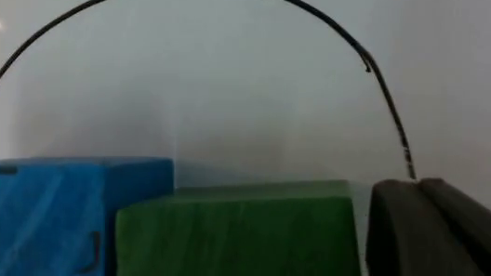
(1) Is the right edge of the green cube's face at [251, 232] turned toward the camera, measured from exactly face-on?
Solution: Yes.
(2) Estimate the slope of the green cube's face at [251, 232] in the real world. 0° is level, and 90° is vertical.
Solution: 2°.
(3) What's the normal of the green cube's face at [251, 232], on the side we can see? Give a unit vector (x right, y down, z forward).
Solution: x=-0.16, y=-0.06, z=-0.98
